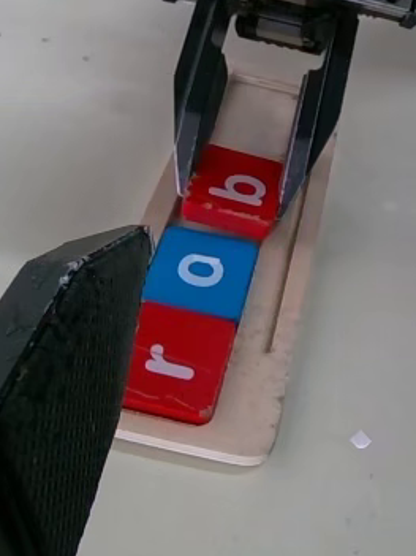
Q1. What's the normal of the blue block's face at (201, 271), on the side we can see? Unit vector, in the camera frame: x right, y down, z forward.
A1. [0.05, -0.59, -0.81]

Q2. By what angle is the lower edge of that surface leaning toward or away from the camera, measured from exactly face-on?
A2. Toward by 37 deg

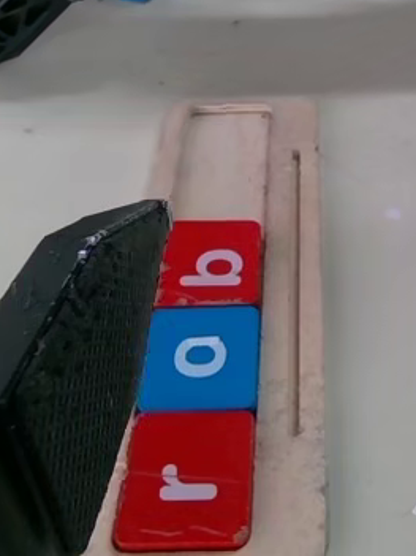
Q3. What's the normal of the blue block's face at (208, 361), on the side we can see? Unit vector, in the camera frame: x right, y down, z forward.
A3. [-0.13, -0.55, -0.83]

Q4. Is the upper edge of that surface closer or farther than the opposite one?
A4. Farther

